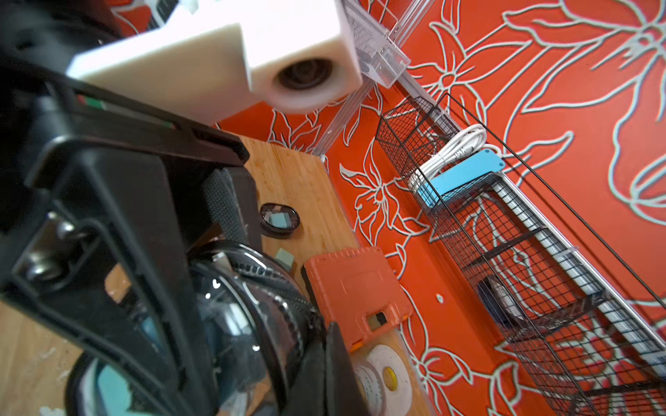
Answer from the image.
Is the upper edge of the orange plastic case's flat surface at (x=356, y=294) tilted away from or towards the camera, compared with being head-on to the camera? Away
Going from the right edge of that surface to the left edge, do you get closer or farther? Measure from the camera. Closer
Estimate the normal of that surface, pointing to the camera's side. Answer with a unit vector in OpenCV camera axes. x=0.56, y=-0.60, z=-0.57
